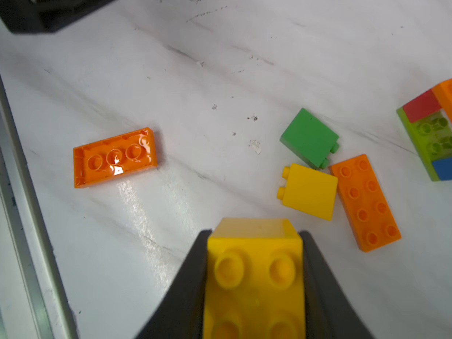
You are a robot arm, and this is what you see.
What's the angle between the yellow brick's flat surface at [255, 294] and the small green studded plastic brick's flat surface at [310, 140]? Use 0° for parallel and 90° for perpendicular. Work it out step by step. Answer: Normal (right, down, forward): [-0.09, -0.04, -1.00]
Other normal: [-0.11, -0.11, -0.99]
Result: 5°.
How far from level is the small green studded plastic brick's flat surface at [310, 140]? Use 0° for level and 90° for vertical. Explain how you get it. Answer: Normal (right, down, forward): [-0.11, -0.11, -0.99]
Up: [-0.11, -0.12, -0.99]
Result: 0°.
